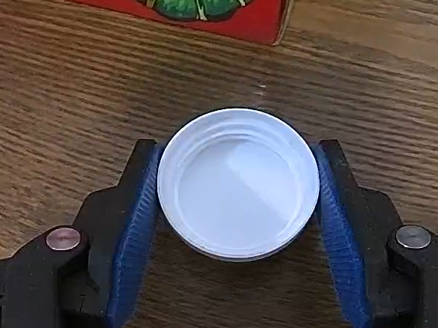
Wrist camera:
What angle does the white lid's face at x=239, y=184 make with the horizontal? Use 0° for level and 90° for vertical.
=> 6°
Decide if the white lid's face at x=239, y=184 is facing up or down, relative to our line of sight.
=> up
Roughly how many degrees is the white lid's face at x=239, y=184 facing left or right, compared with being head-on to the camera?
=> left by 1°
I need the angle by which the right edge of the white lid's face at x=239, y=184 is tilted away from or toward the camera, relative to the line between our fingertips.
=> toward by 2°
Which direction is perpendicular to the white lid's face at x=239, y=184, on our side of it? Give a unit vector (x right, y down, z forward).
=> (-0.06, -0.35, -0.93)
